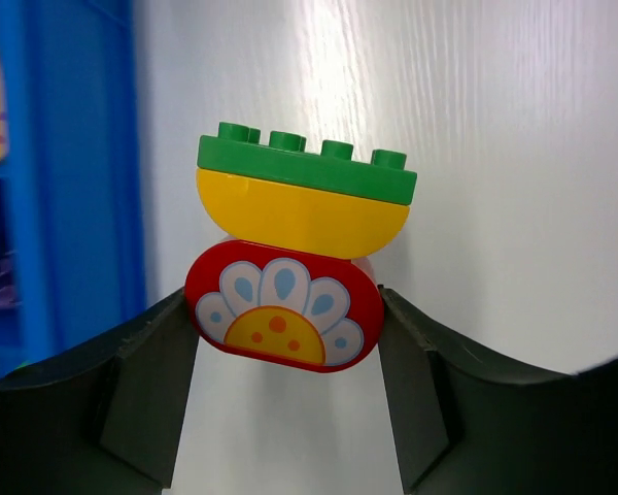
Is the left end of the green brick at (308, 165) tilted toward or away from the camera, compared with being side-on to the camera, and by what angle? 5 deg away
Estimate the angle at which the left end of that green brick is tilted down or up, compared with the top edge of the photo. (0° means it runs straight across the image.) 11 deg up
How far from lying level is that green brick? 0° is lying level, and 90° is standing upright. 4 deg
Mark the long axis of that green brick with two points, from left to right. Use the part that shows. (199, 144) and (415, 186)
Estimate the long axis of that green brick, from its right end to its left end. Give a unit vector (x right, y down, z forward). x=-0.98, y=-0.20, z=0.04
